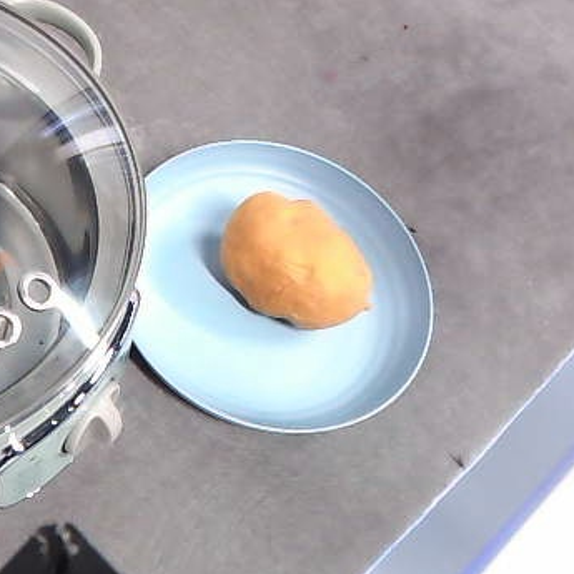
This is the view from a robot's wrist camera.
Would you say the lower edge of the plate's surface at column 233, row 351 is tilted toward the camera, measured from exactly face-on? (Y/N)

Y

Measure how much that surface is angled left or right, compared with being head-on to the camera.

19 deg right

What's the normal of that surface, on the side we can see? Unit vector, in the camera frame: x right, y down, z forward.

[0.35, -0.48, -0.80]

